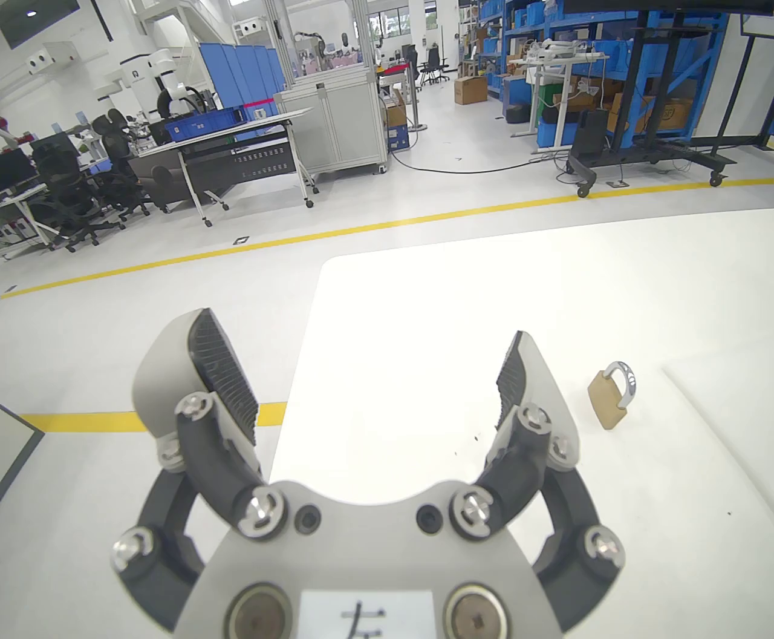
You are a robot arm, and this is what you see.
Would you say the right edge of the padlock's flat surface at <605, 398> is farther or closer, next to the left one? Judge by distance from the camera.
closer

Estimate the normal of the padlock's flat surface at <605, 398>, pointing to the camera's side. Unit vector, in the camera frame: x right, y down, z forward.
x=-1.00, y=0.06, z=0.02

